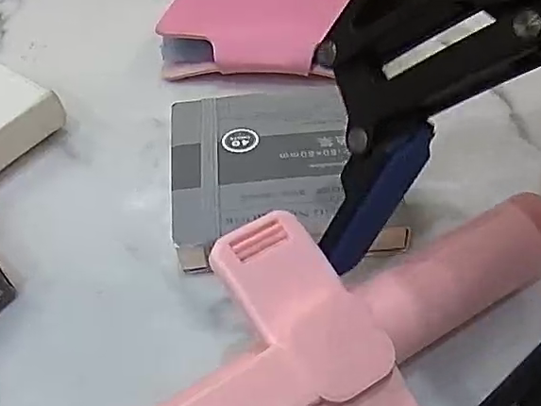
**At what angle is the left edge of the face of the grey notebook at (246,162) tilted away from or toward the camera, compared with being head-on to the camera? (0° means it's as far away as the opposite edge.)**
7 degrees away

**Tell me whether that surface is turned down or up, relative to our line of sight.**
up

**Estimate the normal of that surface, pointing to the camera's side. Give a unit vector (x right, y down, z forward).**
x=-0.06, y=-0.69, z=-0.72

